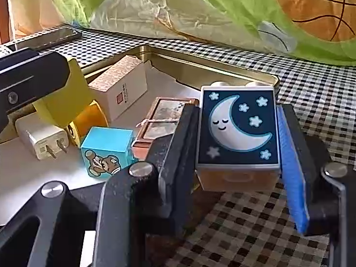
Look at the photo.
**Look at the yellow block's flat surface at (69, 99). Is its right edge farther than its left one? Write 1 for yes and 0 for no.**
1

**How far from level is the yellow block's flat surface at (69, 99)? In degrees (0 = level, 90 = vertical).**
86 deg

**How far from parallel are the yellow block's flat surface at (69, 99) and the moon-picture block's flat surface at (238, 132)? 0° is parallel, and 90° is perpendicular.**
77 deg

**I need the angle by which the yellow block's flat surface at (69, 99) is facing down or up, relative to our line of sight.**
Down by 17 deg

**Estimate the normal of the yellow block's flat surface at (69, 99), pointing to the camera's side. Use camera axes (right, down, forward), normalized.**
[0.77, 0.29, -0.57]

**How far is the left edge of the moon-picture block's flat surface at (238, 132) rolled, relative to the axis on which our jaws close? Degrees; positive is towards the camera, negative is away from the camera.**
-1

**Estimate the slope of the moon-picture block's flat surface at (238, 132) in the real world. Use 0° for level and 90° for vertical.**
26 deg

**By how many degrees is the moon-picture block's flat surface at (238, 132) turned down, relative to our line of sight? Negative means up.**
-27

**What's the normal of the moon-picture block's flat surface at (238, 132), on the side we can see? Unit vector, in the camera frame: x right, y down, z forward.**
[-0.17, -0.46, -0.87]

